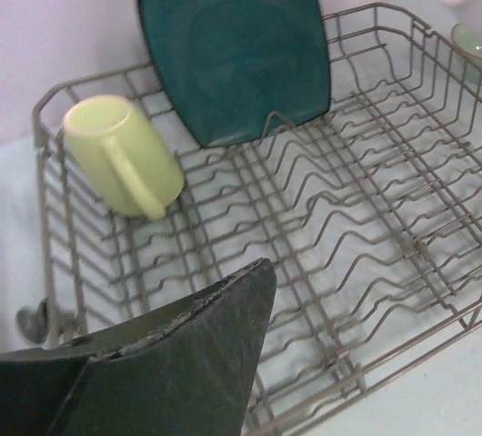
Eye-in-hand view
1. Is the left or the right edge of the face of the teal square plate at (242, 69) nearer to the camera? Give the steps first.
Normal (right, down, forward): x=0.24, y=0.65, z=-0.72
Result: The left edge.
